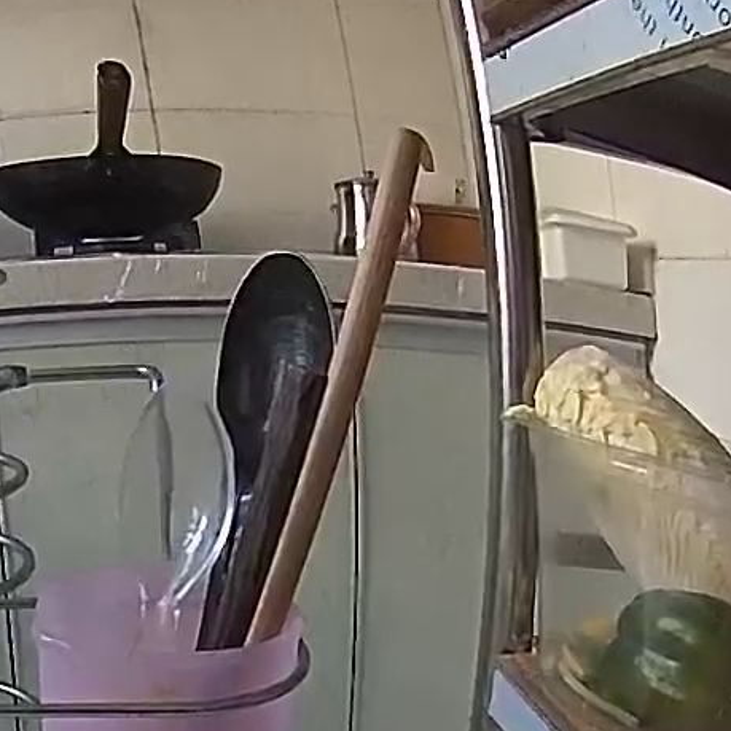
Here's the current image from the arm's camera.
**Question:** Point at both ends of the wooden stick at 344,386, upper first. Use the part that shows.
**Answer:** 410,130 and 260,642

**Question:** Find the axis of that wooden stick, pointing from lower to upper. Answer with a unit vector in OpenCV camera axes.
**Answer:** (0.31, -0.94, 0.15)

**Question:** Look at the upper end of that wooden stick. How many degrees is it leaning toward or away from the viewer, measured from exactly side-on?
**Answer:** 8 degrees away from the viewer

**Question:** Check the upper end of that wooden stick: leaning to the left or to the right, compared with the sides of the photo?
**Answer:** to the right

